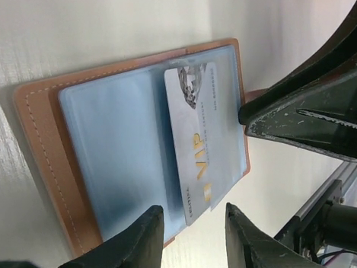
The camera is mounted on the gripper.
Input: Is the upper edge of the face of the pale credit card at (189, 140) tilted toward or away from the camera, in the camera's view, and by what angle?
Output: 7° toward the camera
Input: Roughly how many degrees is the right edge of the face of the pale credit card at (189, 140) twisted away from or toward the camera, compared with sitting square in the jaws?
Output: 56° away from the camera
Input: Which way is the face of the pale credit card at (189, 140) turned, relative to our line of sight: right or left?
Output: right
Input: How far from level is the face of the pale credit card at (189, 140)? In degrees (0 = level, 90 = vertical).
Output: 4°
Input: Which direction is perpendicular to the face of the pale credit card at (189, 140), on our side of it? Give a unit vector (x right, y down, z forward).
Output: [0.79, 0.05, -0.61]
